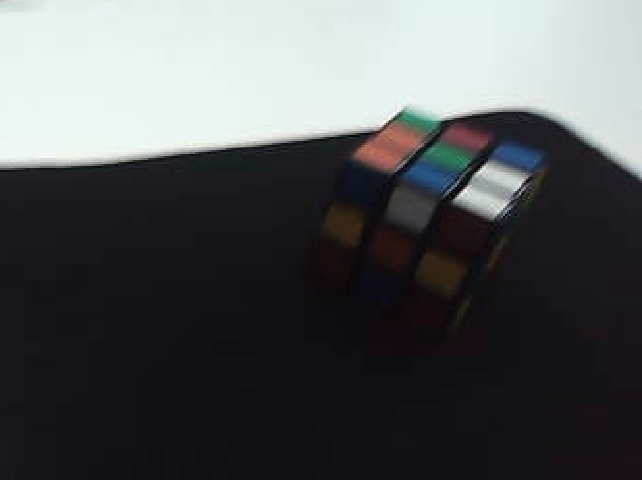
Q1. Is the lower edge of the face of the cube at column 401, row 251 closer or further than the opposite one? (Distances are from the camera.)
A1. Further

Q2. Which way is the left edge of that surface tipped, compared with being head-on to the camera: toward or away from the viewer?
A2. Away

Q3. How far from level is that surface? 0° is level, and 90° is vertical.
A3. 90°

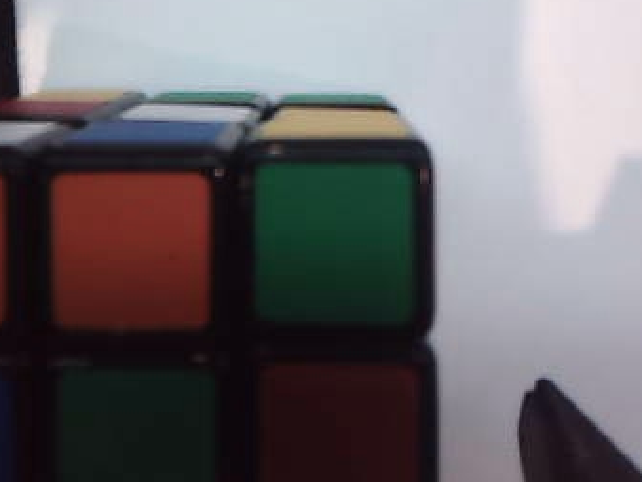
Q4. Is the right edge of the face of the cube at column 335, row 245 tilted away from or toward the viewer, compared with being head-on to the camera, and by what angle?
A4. 0°

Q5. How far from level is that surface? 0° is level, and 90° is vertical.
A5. 3°

